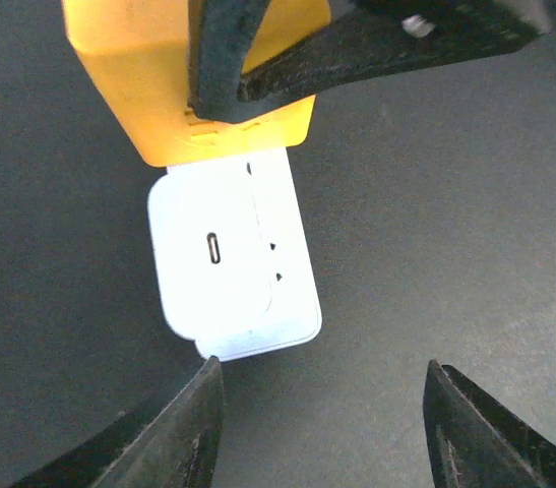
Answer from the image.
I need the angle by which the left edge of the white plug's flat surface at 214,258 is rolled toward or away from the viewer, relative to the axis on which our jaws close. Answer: 10° toward.
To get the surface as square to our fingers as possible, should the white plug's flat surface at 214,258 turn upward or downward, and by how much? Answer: Turn it 34° down.
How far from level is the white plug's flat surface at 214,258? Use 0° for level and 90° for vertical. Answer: 5°.
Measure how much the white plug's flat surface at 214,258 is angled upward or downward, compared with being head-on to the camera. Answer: 6° up.
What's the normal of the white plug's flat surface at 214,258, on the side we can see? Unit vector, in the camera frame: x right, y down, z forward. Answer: x=0.06, y=-0.14, z=-0.99
